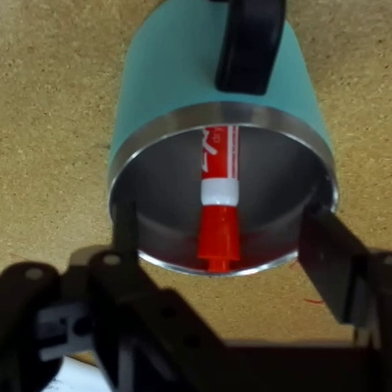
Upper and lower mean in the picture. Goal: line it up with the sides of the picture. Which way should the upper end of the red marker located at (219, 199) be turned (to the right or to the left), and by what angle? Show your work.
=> Ends: upper (219, 126); lower (219, 273)
Result: 0 degrees.
